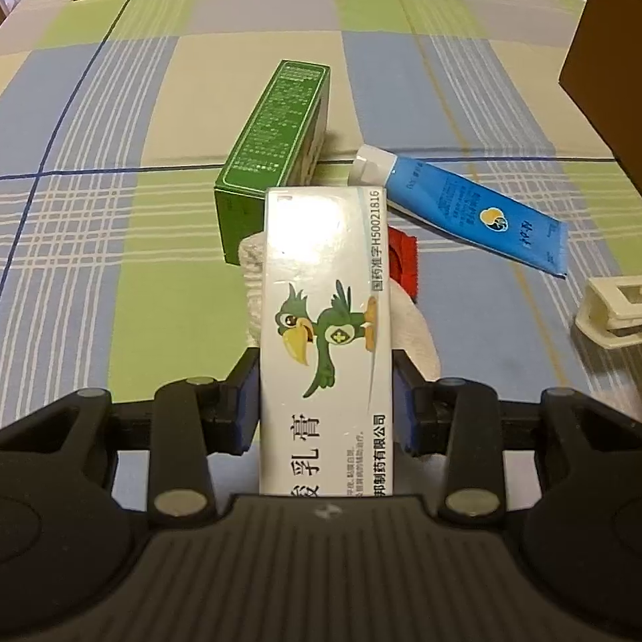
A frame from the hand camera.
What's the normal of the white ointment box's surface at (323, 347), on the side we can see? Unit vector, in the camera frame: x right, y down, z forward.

(-0.03, -0.17, -0.98)

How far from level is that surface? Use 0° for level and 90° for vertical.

20°.

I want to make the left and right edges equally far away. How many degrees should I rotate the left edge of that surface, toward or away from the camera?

Turn it toward the camera by 1°.

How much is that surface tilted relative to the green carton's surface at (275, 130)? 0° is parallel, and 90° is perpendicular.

20°.

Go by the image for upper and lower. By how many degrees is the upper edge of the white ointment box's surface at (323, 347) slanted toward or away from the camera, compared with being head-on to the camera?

Away by 7°.

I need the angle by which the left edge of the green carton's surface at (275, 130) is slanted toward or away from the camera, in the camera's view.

Toward by 1°.

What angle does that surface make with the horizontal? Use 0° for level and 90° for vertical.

1°.

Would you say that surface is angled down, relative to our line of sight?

No.

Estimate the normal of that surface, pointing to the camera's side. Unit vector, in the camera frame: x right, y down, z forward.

(0.07, -0.48, -0.87)

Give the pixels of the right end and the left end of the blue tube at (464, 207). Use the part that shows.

(571, 260) and (355, 157)

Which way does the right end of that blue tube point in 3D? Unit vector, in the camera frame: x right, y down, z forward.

(0.92, 0.40, 0.06)

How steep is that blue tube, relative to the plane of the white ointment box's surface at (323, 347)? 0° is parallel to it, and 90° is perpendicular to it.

9°.

